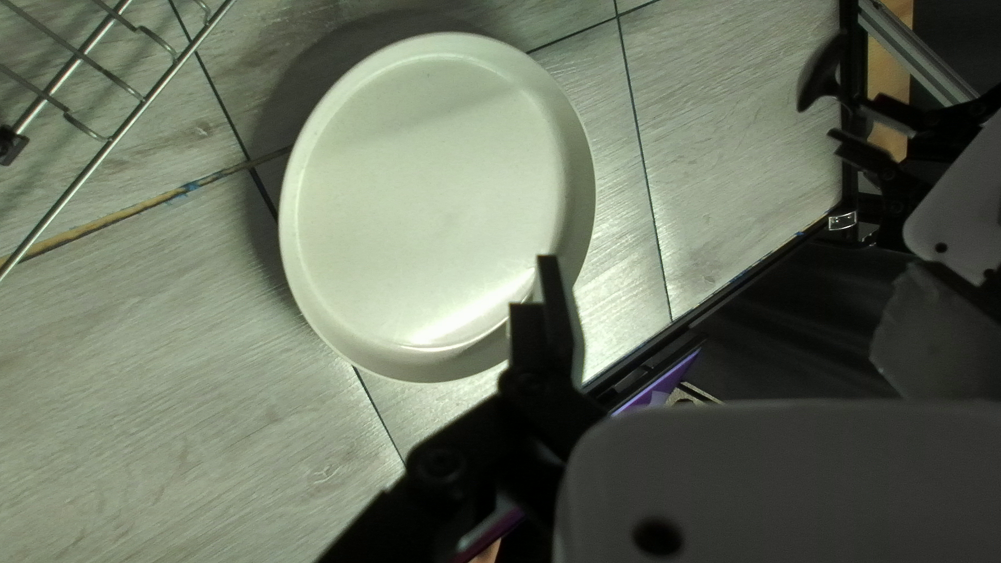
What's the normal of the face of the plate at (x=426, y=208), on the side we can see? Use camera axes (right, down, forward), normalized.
[0.53, 0.27, -0.81]
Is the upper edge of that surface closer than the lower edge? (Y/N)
Y
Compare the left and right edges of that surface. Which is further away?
the right edge
